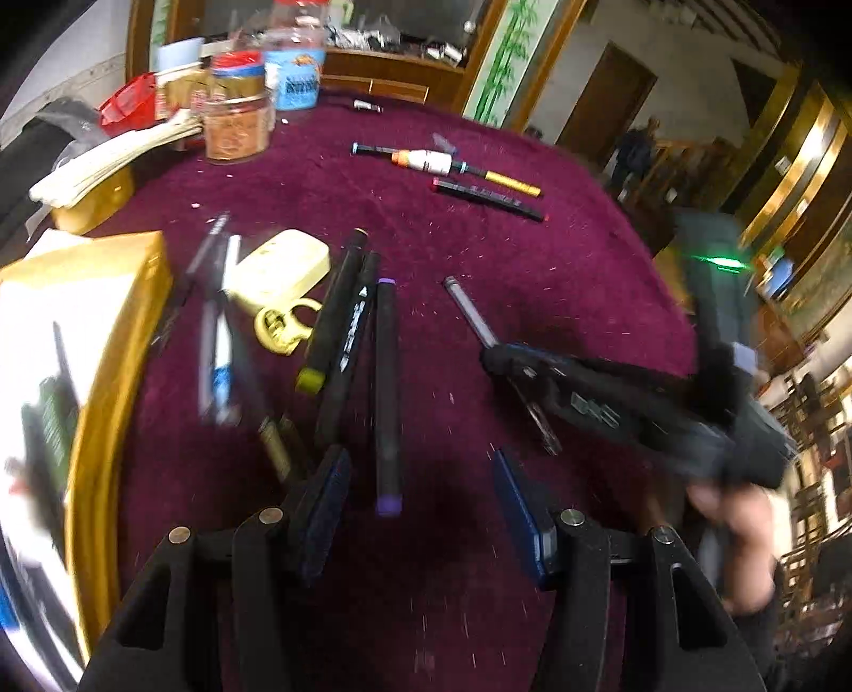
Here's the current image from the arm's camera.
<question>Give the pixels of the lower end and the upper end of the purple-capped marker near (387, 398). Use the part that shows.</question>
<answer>(390, 517) and (386, 278)</answer>
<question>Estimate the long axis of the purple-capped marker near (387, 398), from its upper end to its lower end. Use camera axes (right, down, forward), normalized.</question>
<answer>(0.08, 0.75, -0.66)</answer>
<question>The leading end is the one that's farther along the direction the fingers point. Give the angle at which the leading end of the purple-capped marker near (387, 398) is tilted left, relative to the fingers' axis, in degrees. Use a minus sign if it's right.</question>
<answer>5</answer>
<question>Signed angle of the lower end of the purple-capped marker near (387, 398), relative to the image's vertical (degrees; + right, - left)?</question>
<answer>1</answer>
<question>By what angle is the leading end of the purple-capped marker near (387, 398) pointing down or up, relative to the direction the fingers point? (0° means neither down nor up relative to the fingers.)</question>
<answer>37° up.</answer>
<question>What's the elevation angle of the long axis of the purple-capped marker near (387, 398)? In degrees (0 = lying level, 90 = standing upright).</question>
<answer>7°.</answer>
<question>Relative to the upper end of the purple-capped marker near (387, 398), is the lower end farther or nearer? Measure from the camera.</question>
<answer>Nearer.</answer>
